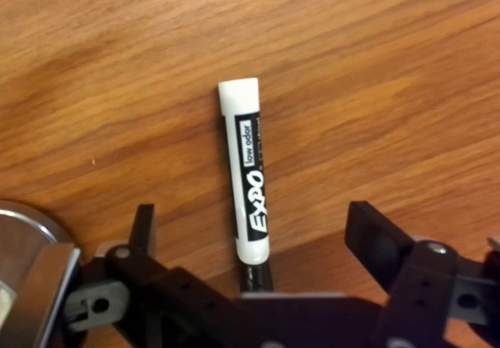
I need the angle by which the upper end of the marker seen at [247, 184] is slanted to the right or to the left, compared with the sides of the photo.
left by 5 degrees
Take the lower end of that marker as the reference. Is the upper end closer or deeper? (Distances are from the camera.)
closer
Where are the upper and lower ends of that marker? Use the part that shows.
[239, 79] and [256, 291]
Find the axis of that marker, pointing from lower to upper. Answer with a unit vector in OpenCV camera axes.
(-0.07, -0.95, -0.30)
